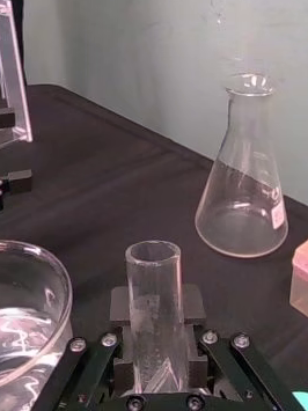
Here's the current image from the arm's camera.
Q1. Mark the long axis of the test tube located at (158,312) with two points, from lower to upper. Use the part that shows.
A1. (160,392) and (156,241)

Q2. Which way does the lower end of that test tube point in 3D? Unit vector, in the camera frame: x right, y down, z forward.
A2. (0.02, 0.99, 0.11)

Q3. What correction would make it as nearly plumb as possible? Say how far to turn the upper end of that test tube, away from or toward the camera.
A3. turn it 29° toward the camera

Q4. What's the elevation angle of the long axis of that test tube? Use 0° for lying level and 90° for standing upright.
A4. 61°

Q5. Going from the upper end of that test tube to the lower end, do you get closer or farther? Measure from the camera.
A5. farther

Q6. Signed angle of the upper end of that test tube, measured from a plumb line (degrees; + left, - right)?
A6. 1

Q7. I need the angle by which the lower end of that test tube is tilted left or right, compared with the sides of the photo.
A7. 2° right

